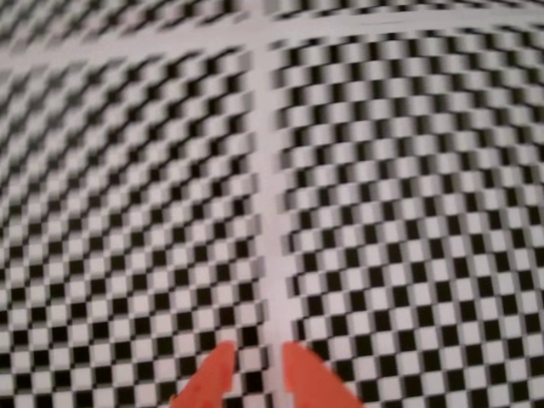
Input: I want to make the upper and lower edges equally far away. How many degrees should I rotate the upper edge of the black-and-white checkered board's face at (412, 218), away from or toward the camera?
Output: turn it toward the camera by 1 degree
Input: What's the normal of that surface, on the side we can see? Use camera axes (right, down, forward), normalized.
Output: [0.02, -0.07, -1.00]
